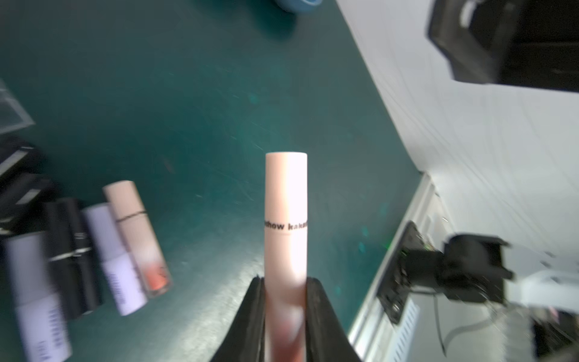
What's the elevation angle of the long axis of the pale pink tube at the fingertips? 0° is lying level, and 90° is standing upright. 14°
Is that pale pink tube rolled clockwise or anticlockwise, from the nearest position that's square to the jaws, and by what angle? clockwise by 1°
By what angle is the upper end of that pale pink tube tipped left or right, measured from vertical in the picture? 0°
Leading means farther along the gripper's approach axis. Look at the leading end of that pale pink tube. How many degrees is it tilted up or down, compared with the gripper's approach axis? up by 64°
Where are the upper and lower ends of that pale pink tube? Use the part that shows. [286, 152] and [285, 361]
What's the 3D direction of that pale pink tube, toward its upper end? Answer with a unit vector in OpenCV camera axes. [0.01, -1.00, -0.05]
